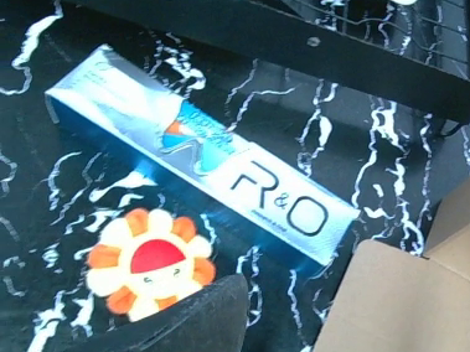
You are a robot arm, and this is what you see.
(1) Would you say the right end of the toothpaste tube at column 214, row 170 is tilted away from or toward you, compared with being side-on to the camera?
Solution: toward
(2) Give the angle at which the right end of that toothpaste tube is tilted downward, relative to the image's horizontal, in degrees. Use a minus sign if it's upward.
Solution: 34
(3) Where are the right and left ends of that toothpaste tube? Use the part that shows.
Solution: column 337, row 251 and column 63, row 69
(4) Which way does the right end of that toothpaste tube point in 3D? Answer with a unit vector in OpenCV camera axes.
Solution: x=0.82, y=0.56, z=-0.14
